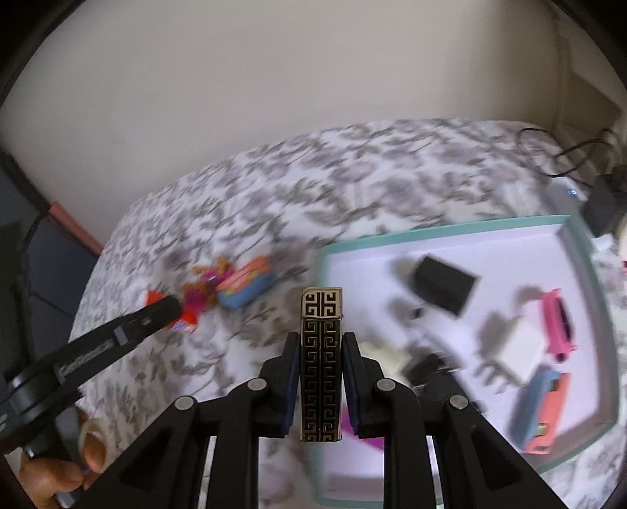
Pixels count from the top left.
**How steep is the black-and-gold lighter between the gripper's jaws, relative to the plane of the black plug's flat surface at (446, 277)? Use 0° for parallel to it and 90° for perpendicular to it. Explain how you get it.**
Ends: upper (322, 286); lower (320, 442)
Axis, lower to upper (right, down, forward): (0.02, -0.94, 0.34)
Other normal: (-0.40, -0.57, -0.72)
Result: 16°

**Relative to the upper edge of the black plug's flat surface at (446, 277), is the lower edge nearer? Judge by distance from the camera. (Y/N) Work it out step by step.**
Normal (right, down, forward): (-0.40, -0.57, -0.72)
Result: Y

